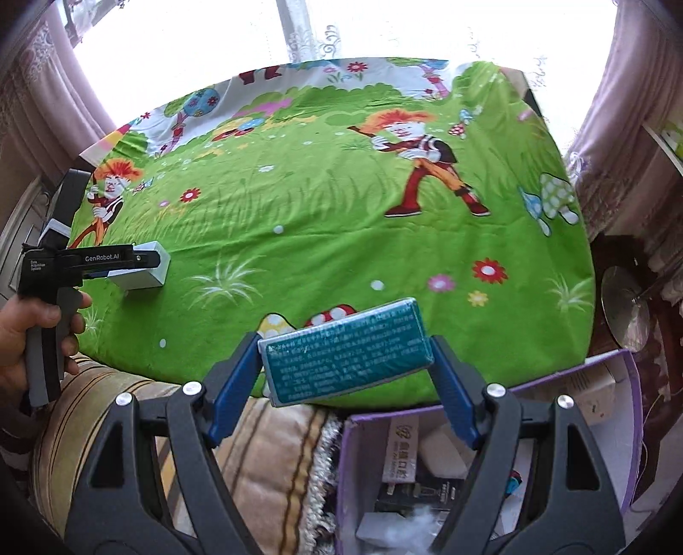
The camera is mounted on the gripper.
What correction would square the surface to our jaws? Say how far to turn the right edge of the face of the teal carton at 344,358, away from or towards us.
turn it away from us by 6 degrees

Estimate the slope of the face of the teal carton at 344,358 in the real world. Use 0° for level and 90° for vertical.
15 degrees

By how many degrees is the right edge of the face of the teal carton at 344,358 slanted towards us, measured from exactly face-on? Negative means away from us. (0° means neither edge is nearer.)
6

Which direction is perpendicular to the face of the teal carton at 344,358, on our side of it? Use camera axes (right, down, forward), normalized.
(-0.11, -0.23, -0.97)

